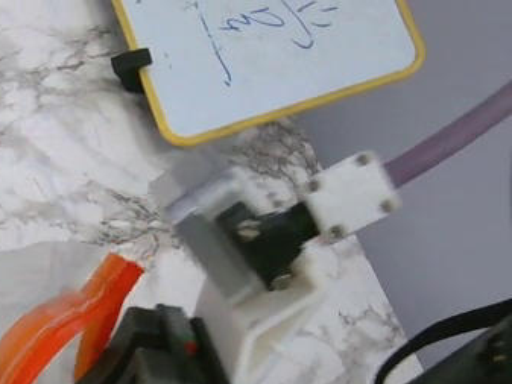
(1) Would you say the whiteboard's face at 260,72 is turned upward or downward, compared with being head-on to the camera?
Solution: Upward
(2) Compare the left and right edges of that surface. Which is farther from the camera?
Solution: The right edge
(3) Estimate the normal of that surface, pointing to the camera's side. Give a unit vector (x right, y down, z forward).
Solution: [0.26, -0.41, -0.88]
